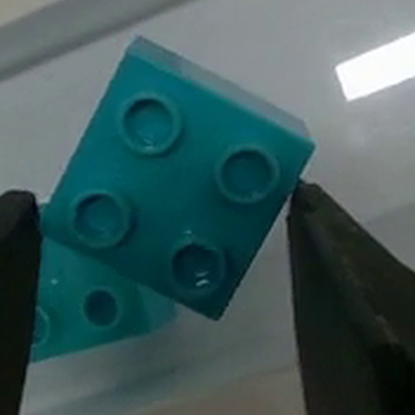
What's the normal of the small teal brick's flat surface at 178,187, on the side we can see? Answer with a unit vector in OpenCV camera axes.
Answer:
[-0.08, 0.27, -0.96]
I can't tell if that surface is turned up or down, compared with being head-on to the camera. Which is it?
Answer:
Down
